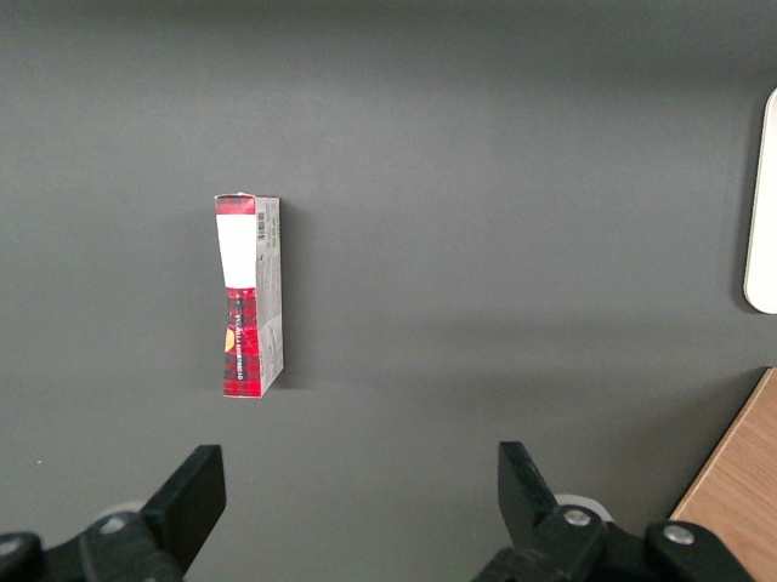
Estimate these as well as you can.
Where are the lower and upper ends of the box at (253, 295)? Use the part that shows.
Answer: (253, 397) and (253, 193)
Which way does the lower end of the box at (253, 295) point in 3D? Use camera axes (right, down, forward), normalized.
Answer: x=-0.04, y=0.99, z=0.14
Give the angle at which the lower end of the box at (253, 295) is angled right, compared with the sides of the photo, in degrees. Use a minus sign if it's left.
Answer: 0
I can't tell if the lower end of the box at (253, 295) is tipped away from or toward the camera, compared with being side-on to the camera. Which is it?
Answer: Away.
